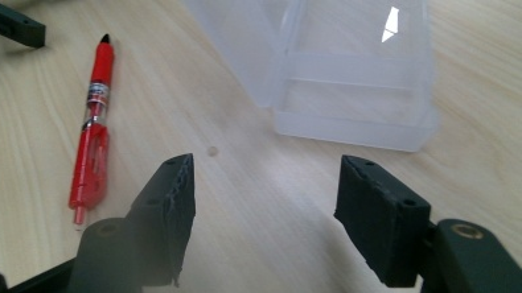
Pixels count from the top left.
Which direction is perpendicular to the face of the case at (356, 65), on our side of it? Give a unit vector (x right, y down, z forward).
x=-0.09, y=-0.54, z=-0.84
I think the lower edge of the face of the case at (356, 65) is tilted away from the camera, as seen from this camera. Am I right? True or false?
False
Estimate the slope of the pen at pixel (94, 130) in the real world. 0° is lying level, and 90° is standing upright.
0°
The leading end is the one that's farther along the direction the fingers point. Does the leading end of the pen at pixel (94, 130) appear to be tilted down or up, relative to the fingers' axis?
Up
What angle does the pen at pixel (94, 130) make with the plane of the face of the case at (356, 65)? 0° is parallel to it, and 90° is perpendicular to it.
0°
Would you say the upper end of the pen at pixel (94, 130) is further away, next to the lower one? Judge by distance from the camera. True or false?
True
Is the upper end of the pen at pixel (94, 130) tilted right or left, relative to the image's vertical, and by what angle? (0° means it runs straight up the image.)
6° right
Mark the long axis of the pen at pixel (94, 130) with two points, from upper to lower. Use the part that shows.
(105, 34) and (84, 223)
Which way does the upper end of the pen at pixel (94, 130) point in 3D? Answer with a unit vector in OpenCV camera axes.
x=-0.22, y=-0.81, z=0.55
